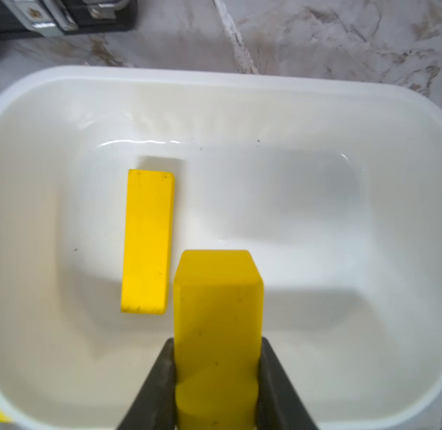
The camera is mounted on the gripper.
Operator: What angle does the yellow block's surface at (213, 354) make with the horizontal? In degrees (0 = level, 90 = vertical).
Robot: 2°
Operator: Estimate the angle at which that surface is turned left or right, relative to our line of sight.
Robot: Right by 3°
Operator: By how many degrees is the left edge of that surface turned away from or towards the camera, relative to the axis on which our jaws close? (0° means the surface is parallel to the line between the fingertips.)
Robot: Towards the camera by 4°
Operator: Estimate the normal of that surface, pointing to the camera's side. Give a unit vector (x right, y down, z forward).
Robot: x=0.08, y=0.06, z=-1.00
